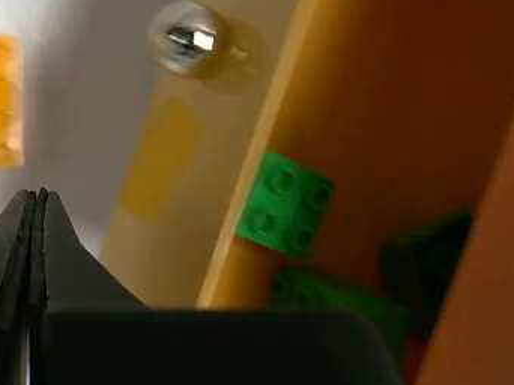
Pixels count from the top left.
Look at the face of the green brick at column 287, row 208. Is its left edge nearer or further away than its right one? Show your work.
Normal (right, down, forward): (0.54, 0.16, -0.83)
Result: nearer
